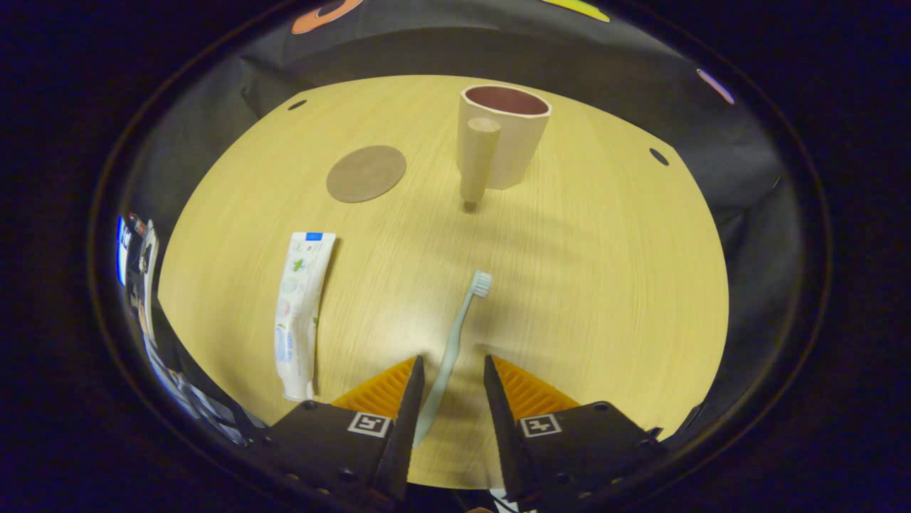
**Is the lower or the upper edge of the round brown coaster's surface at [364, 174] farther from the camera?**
upper

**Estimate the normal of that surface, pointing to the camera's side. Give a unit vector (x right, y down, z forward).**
[0.04, -0.35, -0.94]

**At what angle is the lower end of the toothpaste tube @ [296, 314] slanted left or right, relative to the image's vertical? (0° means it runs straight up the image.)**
6 degrees left

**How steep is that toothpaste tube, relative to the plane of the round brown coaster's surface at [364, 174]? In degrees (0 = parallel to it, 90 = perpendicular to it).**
4 degrees

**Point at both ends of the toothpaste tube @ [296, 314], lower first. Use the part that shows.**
[297, 401] and [316, 229]

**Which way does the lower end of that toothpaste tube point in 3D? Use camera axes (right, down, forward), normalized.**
[0.01, 0.91, -0.41]

